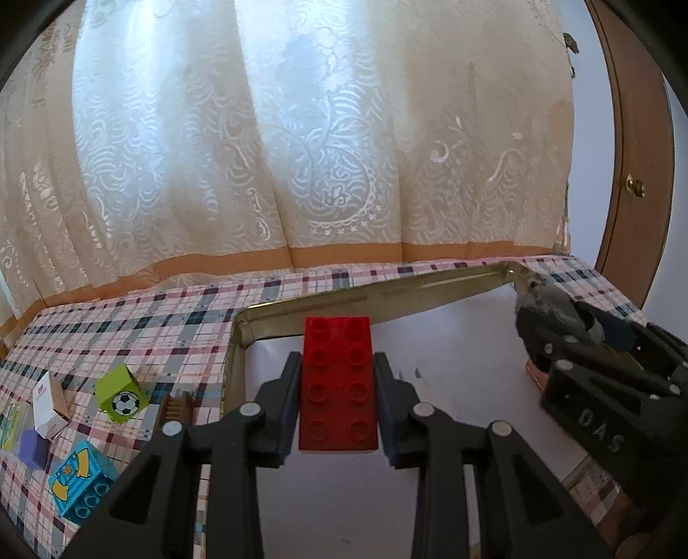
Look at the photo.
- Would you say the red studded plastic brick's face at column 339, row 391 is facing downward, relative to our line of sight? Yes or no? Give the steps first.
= Normal (right, down, forward): x=0.06, y=-0.65, z=-0.75
Result: no
